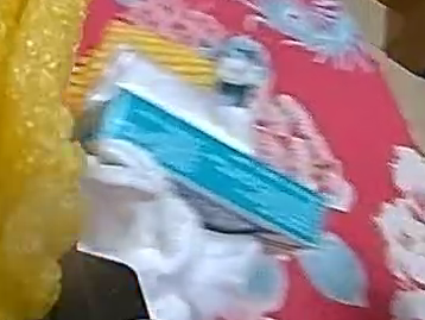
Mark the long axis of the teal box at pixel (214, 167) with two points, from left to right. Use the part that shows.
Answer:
(106, 101) and (321, 233)
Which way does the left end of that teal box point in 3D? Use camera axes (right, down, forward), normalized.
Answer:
[-0.80, -0.50, -0.33]
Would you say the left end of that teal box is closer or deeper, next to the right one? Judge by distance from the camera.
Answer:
Closer.
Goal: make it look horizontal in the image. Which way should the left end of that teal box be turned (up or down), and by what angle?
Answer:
Turn it down by 32°.
